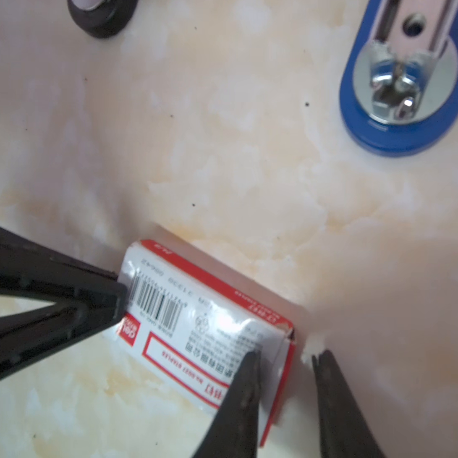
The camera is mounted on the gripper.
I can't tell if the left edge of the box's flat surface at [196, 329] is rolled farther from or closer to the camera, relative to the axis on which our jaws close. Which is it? farther
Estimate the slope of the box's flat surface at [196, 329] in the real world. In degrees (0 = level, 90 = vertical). 1 degree
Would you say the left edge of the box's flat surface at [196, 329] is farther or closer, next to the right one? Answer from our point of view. farther
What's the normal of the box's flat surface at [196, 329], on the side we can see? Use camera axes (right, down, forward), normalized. [-0.48, 0.06, -0.88]
